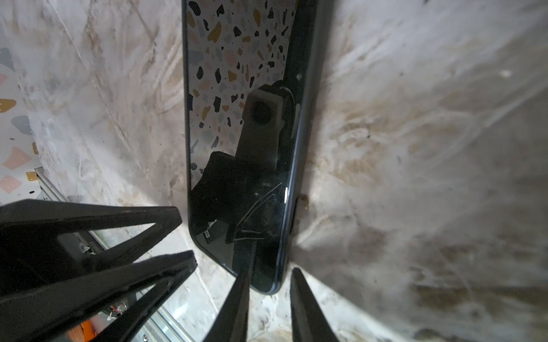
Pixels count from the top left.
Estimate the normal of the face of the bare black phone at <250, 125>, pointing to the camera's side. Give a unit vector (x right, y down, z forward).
[-0.49, 0.21, -0.85]

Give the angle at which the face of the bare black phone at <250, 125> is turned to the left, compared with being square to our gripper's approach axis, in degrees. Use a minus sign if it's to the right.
32

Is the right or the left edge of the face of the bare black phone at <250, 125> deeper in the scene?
left

